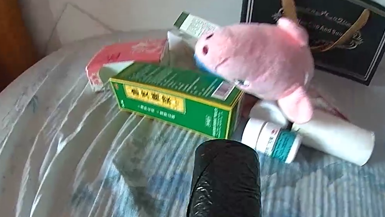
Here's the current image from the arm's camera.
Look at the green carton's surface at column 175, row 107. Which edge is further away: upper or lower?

Lower.

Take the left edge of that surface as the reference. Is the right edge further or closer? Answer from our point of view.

Closer.

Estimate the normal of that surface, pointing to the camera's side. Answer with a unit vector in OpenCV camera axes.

[-0.44, 0.53, -0.73]

